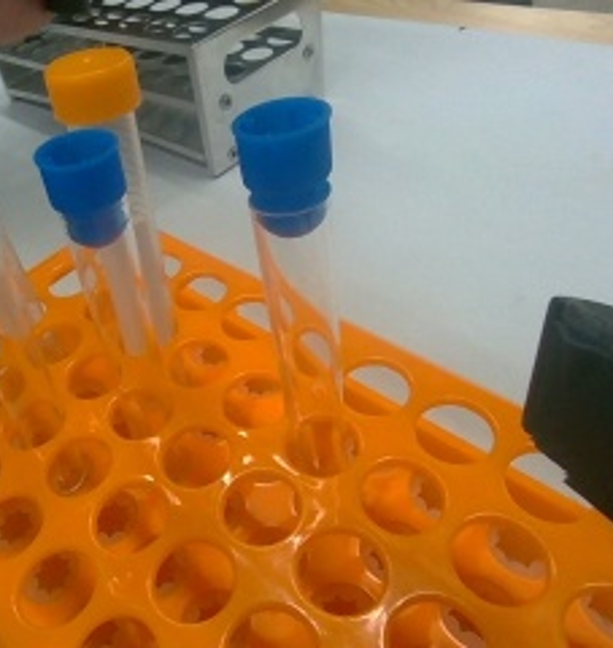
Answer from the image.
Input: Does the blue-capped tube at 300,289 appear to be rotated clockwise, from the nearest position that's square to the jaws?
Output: No.
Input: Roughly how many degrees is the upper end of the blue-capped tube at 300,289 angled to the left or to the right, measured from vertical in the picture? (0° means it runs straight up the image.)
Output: 7 degrees to the left.
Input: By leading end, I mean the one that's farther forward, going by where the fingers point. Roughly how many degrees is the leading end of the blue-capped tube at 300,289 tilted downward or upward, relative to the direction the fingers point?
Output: 65 degrees downward.
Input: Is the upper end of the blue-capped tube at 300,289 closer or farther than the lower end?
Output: Closer.
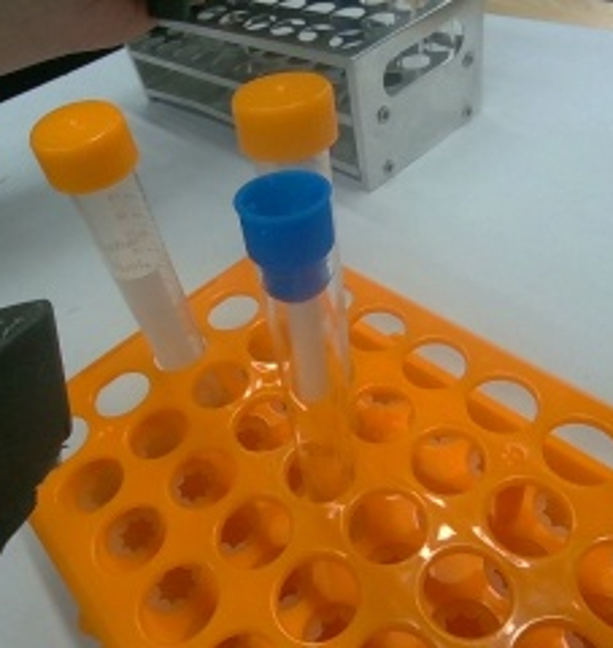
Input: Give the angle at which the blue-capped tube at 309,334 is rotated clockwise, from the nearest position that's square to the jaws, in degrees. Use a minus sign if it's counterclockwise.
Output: -8
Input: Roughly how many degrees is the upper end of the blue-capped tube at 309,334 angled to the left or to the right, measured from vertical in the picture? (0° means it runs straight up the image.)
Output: 9 degrees to the left.
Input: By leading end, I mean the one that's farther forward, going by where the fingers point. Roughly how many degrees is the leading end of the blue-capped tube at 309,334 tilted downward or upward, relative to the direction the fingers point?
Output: 62 degrees downward.
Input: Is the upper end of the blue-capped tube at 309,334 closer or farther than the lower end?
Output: Closer.
